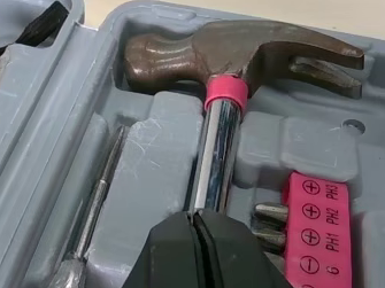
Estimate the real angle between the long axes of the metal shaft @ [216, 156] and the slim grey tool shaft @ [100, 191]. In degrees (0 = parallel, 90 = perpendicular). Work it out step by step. Ends: upper [226, 99]; lower [206, 212]
Axis, lower to upper (right, down, forward): [0.17, -0.79, 0.59]
Other ends: upper [123, 126]; lower [76, 257]
Other axis, lower to upper: [0.17, -0.73, 0.66]
Result: 5°
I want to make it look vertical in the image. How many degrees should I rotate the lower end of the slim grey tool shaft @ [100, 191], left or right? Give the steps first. Ends: lower [76, 257]; upper [123, 126]
Result: turn it 20° right
